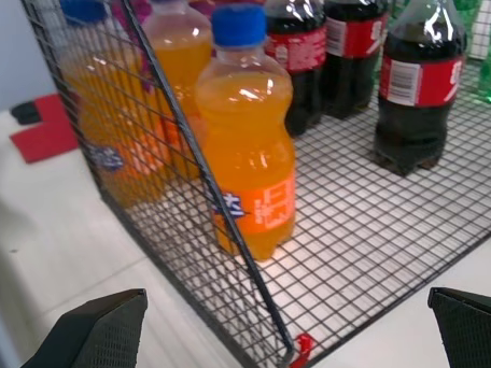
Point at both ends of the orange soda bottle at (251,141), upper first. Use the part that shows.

(231,4) and (268,259)

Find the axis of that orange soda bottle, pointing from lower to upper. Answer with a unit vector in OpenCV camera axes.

(-0.15, -0.89, -0.43)

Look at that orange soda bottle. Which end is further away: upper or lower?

lower

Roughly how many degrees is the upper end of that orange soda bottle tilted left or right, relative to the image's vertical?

8° left

